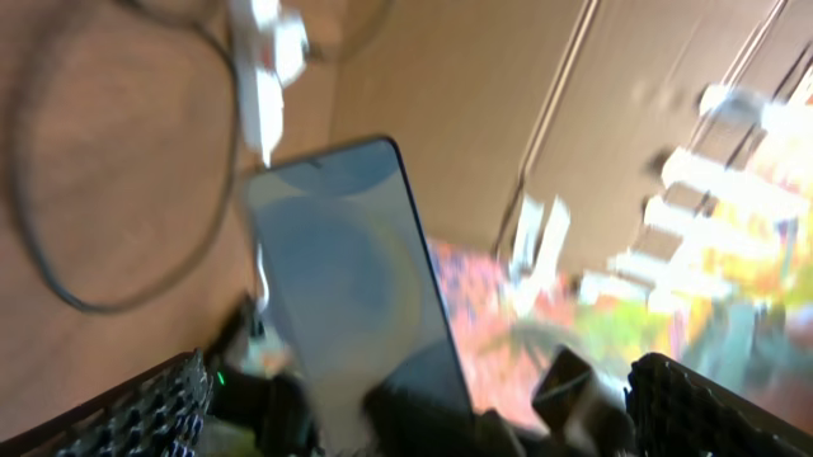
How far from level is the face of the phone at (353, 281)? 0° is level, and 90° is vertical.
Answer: 84 degrees
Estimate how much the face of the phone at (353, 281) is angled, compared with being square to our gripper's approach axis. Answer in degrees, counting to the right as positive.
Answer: 6
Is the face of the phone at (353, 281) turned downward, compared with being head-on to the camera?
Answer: yes
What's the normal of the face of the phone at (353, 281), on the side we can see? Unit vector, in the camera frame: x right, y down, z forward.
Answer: x=0.10, y=0.07, z=-0.99
